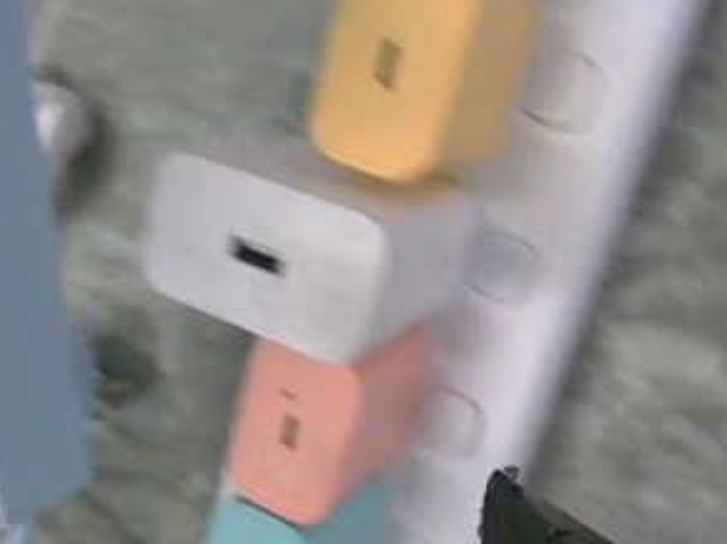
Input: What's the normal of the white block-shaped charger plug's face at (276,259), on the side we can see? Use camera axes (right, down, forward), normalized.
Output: [-0.40, 0.15, -0.90]
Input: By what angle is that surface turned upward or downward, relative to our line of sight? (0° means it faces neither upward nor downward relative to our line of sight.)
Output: down by 9 deg
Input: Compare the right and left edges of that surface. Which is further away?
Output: left
